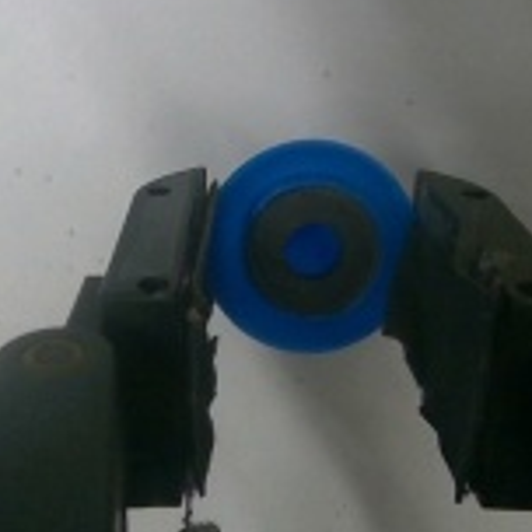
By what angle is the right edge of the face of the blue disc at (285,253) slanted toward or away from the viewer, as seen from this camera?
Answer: 5° away
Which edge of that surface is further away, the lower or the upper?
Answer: Lower
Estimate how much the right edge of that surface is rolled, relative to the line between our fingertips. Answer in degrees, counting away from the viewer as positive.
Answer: 0
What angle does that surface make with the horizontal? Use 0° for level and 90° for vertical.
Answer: 10°
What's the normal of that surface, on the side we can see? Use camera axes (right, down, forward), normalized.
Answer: [0.05, 0.36, -0.93]
